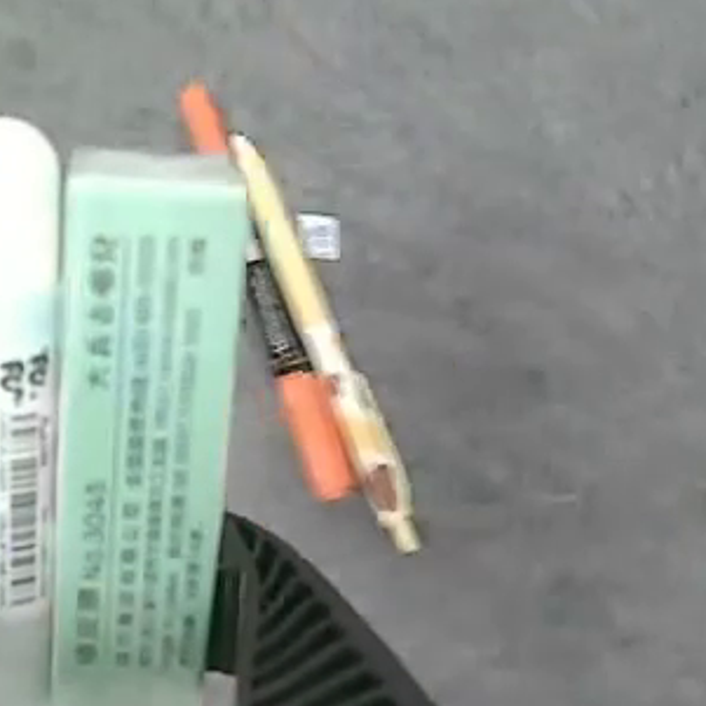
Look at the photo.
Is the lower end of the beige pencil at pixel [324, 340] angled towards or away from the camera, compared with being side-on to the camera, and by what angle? 5 degrees towards the camera
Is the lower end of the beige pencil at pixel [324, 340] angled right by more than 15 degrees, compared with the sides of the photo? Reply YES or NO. YES
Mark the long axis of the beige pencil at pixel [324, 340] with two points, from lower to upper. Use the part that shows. [416, 550] and [235, 135]
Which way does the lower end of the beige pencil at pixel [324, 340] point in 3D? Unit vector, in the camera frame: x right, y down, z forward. [0.40, 0.92, -0.06]
